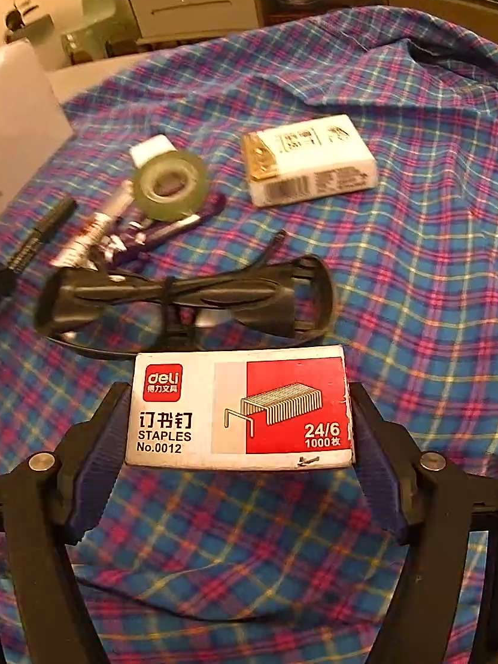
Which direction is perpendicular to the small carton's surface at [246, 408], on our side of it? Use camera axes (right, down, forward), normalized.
x=-0.14, y=-0.42, z=-0.90
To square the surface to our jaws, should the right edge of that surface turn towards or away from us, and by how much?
turn it away from us by 10 deg
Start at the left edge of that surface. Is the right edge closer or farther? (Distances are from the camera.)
closer
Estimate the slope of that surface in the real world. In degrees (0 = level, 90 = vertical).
2 deg
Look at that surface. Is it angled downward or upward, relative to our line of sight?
up
